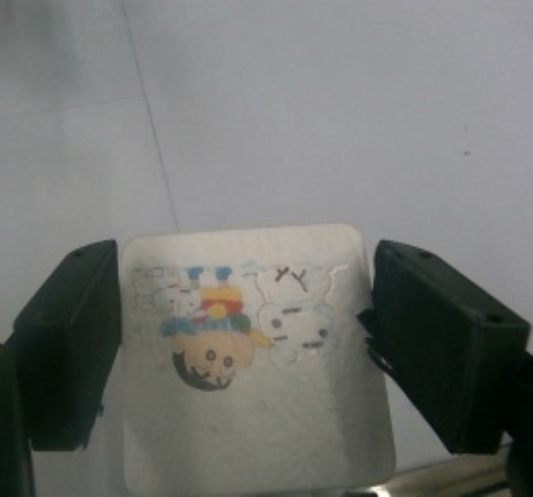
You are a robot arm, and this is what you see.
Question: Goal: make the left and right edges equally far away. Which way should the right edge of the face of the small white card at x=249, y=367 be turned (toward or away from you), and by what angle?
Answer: turn it 4° toward me

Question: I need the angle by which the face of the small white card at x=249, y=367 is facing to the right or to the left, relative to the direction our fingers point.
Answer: 2° left

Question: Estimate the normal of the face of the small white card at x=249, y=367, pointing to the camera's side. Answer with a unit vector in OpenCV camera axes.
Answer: x=0.11, y=-0.25, z=-0.96

